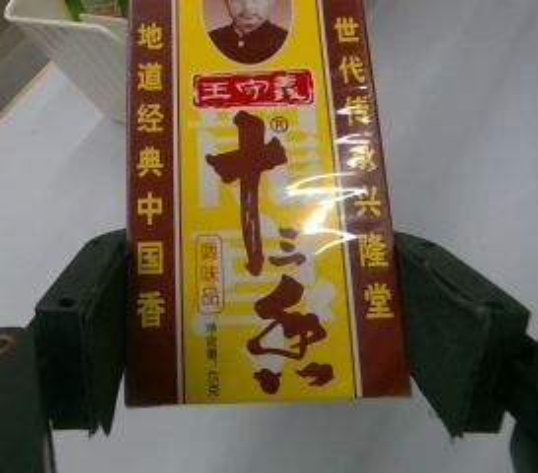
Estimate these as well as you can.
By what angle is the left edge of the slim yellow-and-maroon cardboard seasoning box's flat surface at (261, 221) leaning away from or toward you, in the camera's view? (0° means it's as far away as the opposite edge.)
Toward by 6 degrees
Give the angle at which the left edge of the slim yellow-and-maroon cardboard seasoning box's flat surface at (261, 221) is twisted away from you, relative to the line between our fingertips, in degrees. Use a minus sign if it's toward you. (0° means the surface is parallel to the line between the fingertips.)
1
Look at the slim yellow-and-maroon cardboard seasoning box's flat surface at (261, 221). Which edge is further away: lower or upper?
Upper
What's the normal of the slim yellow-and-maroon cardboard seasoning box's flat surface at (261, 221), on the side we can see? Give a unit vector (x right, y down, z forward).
x=0.11, y=-0.20, z=-0.97
